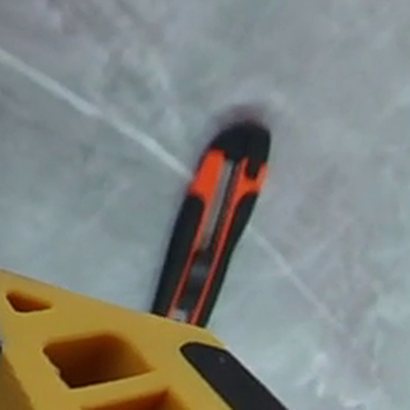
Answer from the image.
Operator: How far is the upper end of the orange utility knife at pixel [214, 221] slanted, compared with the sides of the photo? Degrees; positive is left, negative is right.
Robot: -20
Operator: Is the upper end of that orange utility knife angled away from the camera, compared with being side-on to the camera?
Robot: yes
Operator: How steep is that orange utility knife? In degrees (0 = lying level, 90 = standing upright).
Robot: 1°
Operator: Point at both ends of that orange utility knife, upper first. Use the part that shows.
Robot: [247, 119] and [173, 319]
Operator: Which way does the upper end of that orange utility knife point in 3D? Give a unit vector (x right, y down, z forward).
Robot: [0.31, -0.93, 0.20]
